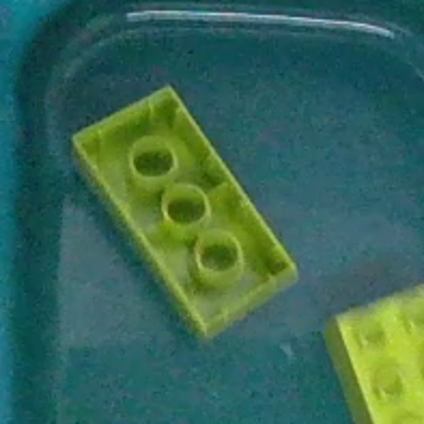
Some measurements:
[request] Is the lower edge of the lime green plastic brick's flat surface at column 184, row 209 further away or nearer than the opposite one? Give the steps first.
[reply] Normal (right, down, forward): (0.08, -0.22, -0.97)
Result: nearer
